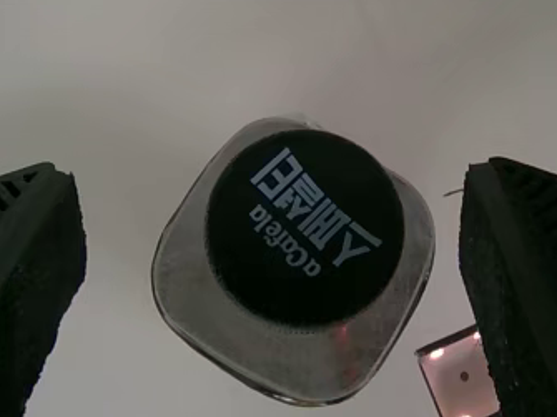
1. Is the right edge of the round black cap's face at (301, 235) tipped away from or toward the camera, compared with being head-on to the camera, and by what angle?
Away from the camera by 4 degrees.
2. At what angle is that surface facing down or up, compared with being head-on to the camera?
Up by 7 degrees.
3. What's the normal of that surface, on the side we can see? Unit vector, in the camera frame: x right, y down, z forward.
[0.04, -0.17, -0.98]
